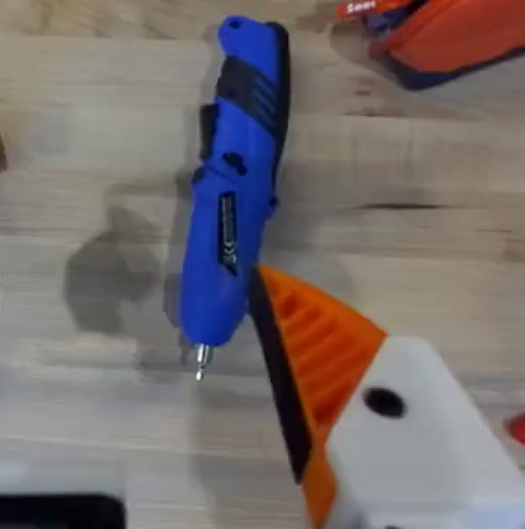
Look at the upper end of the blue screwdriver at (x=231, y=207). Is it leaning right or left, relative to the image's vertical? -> Right
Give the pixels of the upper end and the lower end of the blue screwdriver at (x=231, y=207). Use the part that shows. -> (x=267, y=19) and (x=198, y=379)
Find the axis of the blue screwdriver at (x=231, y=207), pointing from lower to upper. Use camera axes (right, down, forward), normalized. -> (0.19, -0.98, -0.01)
